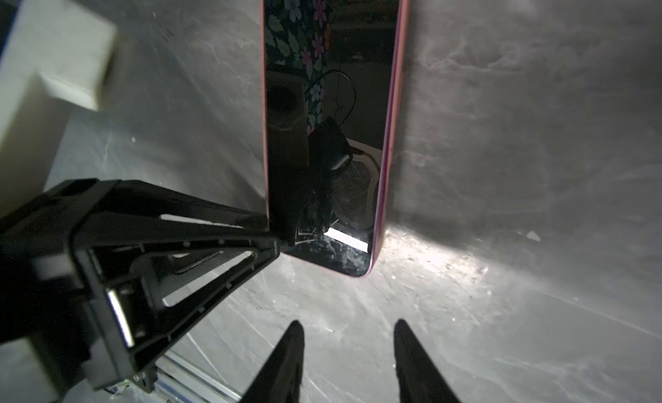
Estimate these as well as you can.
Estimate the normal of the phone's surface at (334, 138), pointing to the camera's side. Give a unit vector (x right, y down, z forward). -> (-0.37, 0.24, -0.90)
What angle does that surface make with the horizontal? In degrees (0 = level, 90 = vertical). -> 3°
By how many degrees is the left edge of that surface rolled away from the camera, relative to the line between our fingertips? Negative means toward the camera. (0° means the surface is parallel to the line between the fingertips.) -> 19
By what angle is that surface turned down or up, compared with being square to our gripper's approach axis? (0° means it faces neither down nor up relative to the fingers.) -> Up by 12°
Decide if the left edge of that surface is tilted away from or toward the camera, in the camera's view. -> Away
